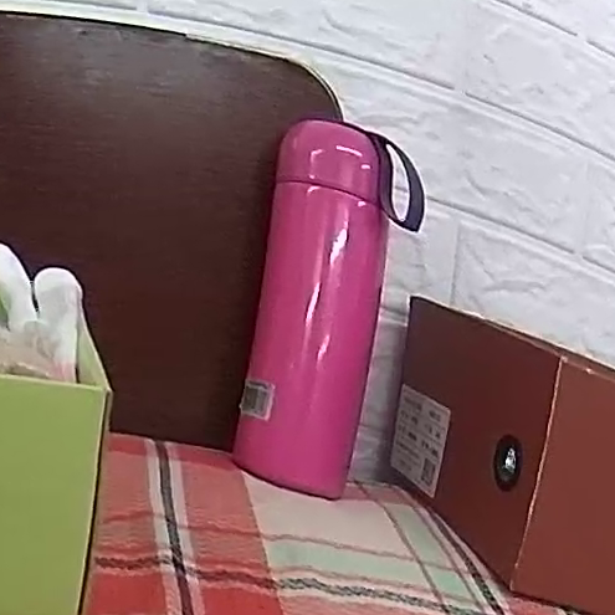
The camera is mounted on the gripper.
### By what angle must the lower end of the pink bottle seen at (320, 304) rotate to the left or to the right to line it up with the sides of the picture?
turn it right by 11°

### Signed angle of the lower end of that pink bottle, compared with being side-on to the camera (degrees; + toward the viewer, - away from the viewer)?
8

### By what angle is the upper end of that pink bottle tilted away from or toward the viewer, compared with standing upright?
away by 12°

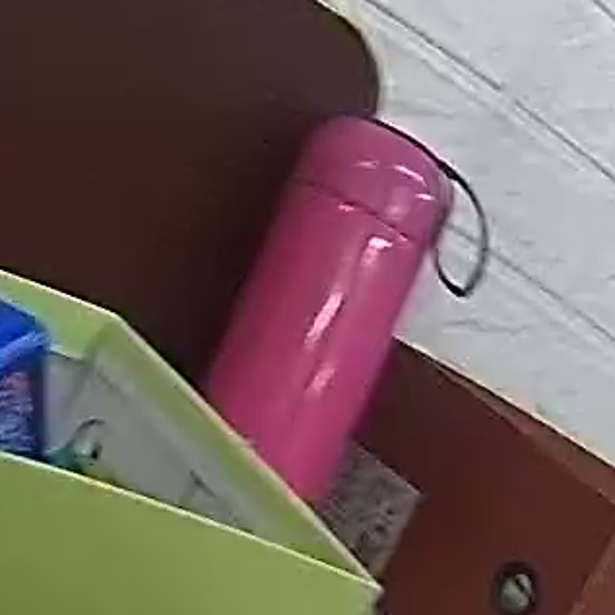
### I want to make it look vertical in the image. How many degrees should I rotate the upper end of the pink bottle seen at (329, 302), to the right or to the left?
turn it left by 20°

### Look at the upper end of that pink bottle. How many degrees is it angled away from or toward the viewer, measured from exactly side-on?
away by 7°

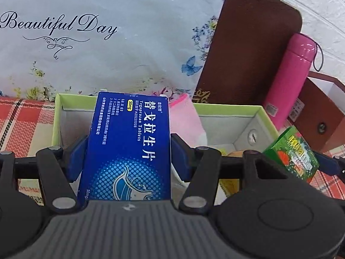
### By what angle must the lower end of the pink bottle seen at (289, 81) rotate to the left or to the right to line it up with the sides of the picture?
turn it right by 23°

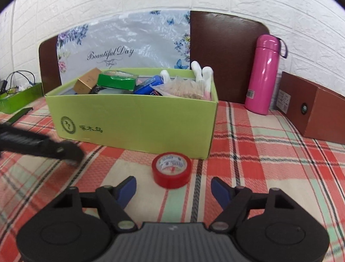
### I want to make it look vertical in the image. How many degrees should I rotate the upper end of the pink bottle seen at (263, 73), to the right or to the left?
turn it left by 10°

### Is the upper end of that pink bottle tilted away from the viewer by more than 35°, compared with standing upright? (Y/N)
N

